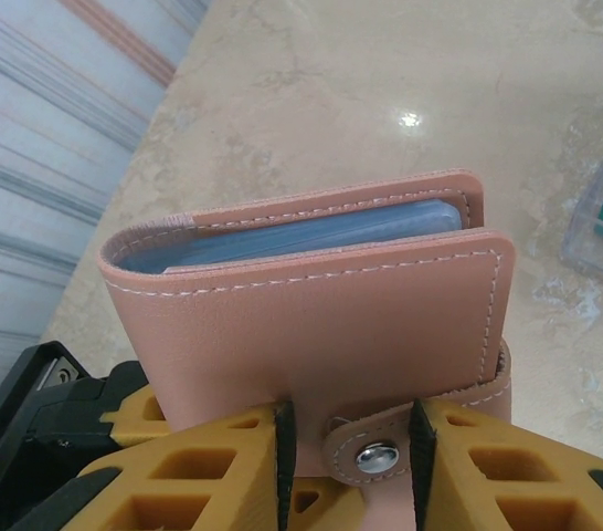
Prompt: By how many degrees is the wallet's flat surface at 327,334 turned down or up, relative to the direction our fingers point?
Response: Down by 6 deg

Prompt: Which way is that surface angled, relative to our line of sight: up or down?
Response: Down

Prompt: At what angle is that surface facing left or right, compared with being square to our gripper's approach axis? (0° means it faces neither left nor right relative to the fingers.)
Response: Right by 4 deg

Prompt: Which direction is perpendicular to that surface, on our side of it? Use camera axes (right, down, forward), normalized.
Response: x=-0.03, y=0.55, z=-0.83

